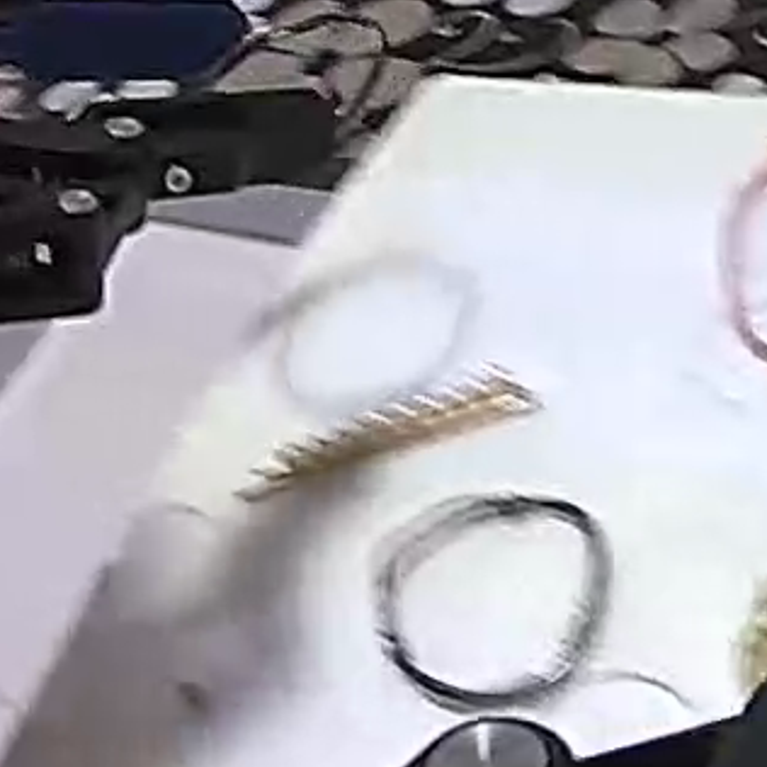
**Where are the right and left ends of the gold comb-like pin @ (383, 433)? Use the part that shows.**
(532, 381) and (236, 483)

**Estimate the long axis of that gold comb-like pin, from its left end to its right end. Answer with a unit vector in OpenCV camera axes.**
[0.94, -0.33, -0.12]

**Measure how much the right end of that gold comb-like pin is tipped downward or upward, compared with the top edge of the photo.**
19 degrees upward.

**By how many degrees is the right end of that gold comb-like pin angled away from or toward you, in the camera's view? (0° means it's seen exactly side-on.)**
8 degrees toward me.

